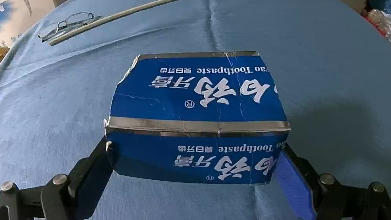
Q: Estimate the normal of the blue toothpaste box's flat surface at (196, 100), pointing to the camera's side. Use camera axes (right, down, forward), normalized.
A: (-0.03, -0.63, -0.78)
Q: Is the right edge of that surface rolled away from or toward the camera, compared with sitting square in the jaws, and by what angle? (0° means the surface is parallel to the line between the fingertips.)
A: toward by 3°
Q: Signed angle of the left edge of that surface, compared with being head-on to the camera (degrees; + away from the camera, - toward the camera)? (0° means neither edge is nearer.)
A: 2
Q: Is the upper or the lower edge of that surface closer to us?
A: lower
